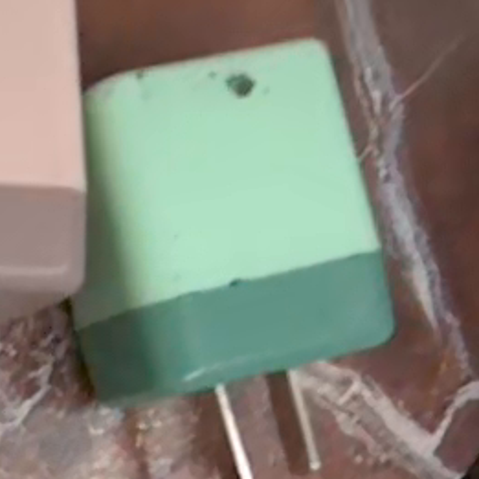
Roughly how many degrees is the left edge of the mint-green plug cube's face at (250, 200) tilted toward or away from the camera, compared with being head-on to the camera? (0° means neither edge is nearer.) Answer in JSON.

{"direction": "toward", "degrees": 32}

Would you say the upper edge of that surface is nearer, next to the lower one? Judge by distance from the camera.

no

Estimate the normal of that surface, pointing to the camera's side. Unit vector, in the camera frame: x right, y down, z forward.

(0.51, -0.22, -0.83)

